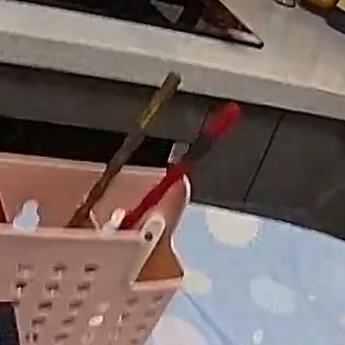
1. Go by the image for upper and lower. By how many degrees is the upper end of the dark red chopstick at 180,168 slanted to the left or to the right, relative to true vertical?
20° right.
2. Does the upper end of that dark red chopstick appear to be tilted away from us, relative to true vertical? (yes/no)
Yes.
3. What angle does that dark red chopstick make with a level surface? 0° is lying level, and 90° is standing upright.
61°.
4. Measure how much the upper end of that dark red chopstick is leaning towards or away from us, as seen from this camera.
6° towards.
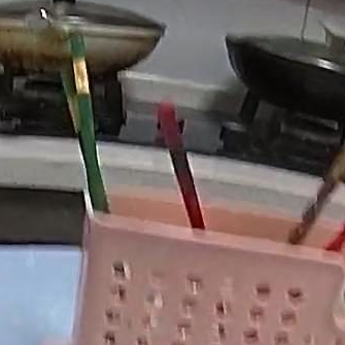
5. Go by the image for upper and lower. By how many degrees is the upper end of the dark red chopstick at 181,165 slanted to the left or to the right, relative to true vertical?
23° left.
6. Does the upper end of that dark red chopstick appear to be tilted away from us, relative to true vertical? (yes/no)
No.
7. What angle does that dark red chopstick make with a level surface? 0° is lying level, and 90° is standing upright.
64°.
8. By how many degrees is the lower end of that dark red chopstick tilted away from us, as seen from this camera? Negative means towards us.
26
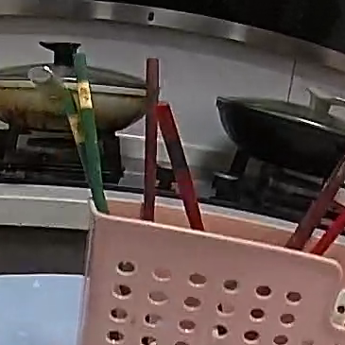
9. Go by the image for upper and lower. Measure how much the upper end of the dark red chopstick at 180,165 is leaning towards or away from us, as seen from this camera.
24° towards.
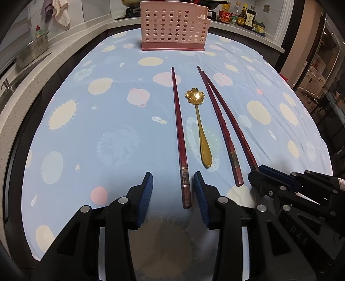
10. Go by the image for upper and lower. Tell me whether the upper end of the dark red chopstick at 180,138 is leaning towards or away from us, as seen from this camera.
Away.
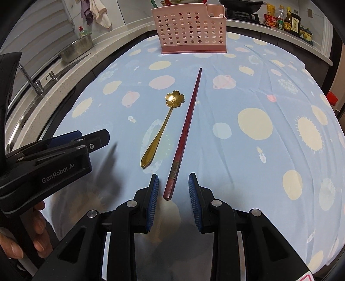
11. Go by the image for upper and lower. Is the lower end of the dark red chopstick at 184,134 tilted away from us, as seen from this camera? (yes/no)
No.
